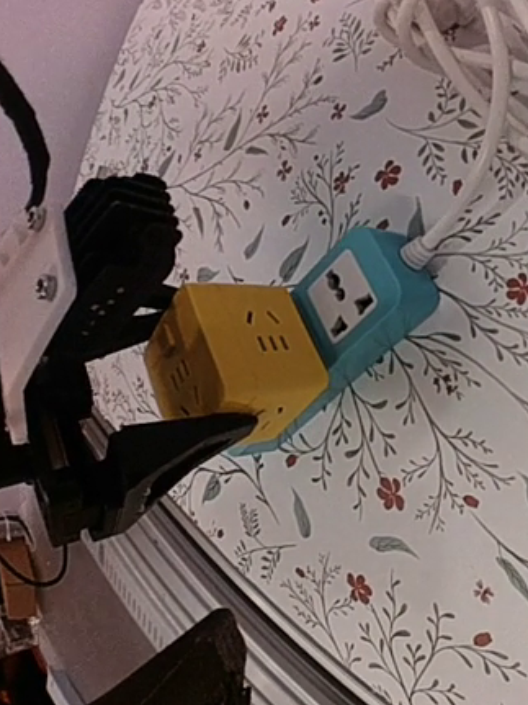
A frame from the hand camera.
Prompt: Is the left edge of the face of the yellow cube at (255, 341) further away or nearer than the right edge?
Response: nearer

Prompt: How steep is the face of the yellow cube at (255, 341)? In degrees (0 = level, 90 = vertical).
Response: 85°

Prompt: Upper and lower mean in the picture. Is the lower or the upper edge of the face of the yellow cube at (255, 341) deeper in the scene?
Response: the upper edge

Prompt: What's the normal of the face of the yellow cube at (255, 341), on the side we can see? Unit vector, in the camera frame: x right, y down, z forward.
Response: (0.47, -0.54, -0.70)

